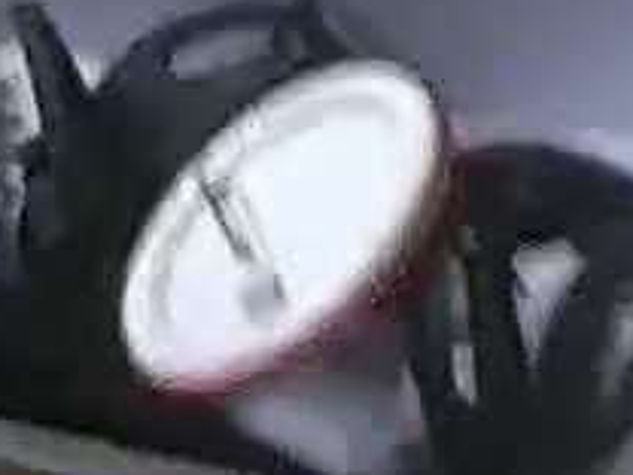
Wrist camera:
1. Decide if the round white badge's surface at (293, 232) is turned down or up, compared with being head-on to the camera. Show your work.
Normal (right, down, forward): x=-0.61, y=-0.60, z=-0.52
Result: Up
